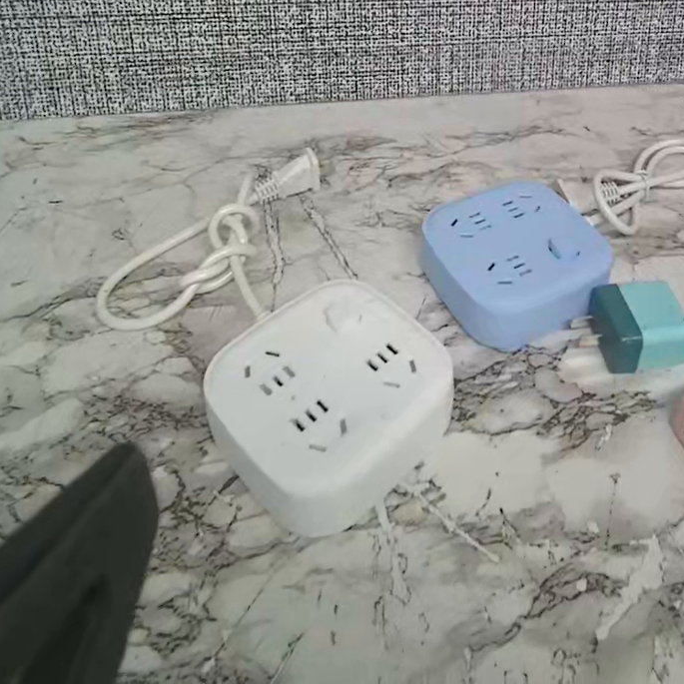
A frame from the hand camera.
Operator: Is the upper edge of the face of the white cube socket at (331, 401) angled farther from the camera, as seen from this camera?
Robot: Yep.
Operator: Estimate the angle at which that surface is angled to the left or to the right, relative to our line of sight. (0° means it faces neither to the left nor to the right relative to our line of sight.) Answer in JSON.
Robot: {"direction": "left", "degrees": 6}
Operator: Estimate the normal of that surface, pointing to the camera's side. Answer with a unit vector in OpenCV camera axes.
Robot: (-0.07, -0.67, -0.74)
